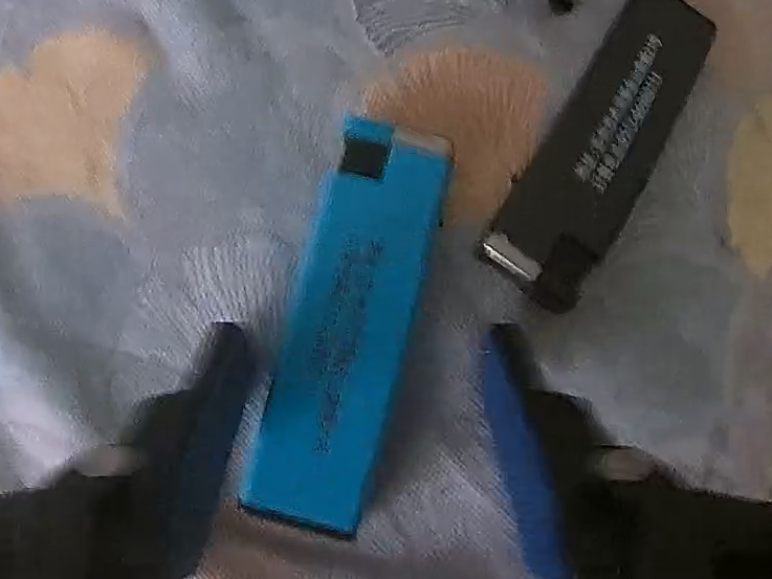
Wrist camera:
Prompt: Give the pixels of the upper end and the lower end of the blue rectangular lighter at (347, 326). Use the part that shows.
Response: (396, 126) and (297, 525)

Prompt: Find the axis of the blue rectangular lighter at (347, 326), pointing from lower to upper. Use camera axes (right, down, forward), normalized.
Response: [0.23, -0.97, 0.13]

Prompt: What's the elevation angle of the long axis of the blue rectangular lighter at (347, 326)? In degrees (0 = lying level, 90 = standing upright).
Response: 0°

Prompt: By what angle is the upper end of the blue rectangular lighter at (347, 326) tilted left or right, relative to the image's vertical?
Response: 14° right

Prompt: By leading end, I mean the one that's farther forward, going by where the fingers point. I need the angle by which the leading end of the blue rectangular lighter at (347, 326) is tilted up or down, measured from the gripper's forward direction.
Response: 58° up

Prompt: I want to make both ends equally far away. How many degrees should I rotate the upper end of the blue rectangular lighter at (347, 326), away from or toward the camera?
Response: Turn it 4° toward the camera

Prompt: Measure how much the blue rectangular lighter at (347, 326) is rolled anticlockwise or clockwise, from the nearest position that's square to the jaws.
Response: 16° clockwise

